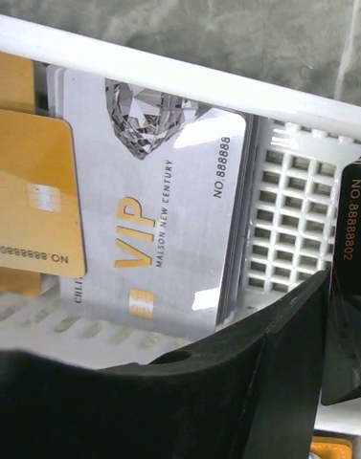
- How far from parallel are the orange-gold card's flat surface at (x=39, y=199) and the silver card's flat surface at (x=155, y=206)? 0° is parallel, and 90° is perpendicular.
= 1 deg
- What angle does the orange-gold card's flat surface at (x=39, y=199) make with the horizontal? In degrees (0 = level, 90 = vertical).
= 2 deg
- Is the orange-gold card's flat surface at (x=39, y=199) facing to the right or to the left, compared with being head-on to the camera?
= left
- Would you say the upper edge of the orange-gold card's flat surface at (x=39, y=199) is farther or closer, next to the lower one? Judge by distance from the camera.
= closer
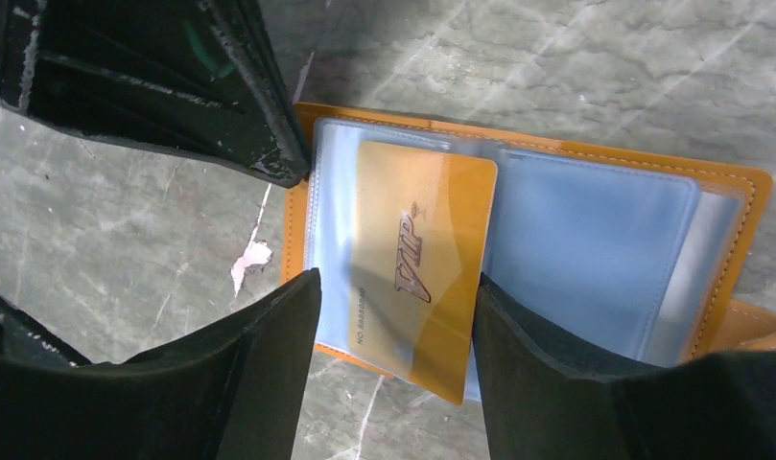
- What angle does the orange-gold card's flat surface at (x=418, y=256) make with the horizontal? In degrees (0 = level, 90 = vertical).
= 9 deg
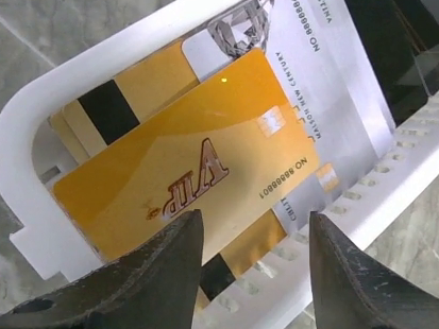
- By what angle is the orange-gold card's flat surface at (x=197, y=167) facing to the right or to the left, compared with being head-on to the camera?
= 20 deg right
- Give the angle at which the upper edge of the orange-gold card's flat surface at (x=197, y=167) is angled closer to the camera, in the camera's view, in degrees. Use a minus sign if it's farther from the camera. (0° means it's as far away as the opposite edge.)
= 6
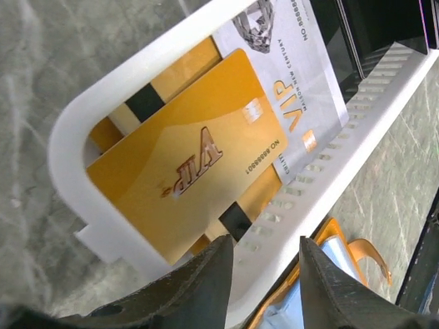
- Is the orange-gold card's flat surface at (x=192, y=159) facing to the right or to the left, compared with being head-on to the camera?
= right
